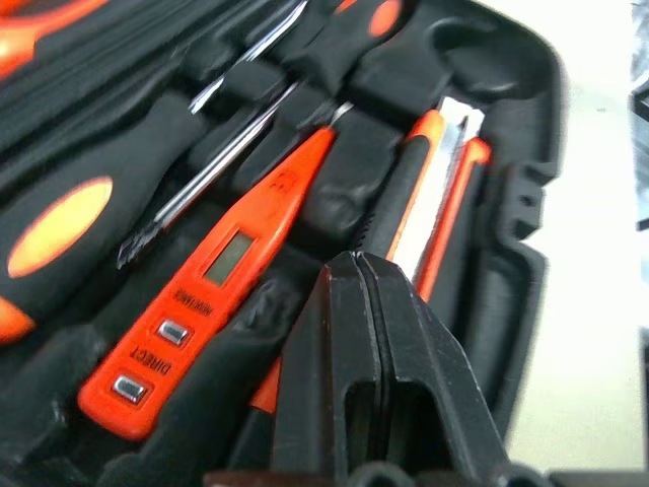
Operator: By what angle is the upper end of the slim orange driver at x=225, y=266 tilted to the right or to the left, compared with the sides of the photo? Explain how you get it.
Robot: Ends: upper x=330, y=128; lower x=103, y=426
Result: right by 37°
